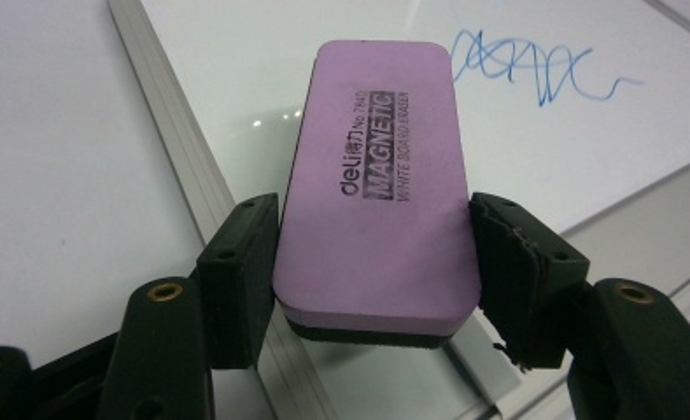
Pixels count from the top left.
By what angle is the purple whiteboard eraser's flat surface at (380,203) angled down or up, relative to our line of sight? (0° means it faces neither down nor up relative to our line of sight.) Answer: Up by 33°.
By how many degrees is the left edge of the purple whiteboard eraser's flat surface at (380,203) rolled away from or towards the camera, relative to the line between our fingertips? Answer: Away by 1°.
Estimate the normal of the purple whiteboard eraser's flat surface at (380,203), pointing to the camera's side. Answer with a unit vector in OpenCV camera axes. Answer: (0.01, -0.54, -0.84)
